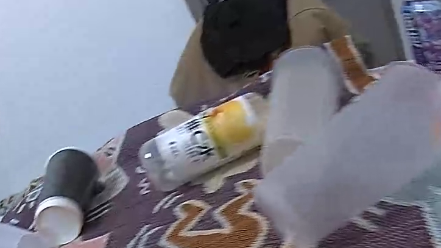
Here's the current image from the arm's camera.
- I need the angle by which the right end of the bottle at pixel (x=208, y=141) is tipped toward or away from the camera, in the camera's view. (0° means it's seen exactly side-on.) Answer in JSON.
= {"direction": "toward", "degrees": 5}
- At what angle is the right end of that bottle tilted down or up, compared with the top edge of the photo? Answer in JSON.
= {"direction": "up", "degrees": 28}
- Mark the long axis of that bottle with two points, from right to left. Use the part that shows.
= (x=270, y=110) and (x=147, y=175)
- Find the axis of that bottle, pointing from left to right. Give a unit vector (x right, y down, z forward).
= x=0.88, y=-0.46, z=-0.03
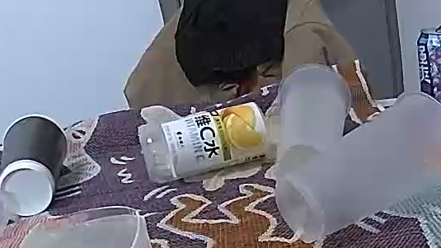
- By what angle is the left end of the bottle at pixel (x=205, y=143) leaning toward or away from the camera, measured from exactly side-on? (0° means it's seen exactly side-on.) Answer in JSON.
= {"direction": "toward", "degrees": 4}
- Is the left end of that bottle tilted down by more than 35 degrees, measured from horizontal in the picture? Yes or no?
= No
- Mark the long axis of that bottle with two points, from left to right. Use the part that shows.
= (x=144, y=159) and (x=267, y=128)
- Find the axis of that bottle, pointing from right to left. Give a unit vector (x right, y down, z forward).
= x=-0.96, y=0.24, z=-0.11
